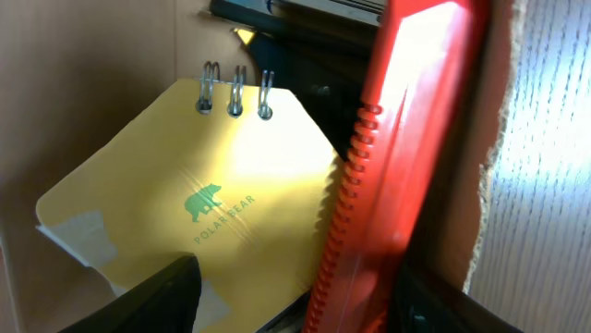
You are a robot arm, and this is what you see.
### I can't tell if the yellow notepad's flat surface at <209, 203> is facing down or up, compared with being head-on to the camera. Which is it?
down

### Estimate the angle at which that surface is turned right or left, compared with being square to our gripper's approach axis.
2° right

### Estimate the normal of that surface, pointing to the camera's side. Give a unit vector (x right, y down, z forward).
(0.03, 0.17, -0.99)

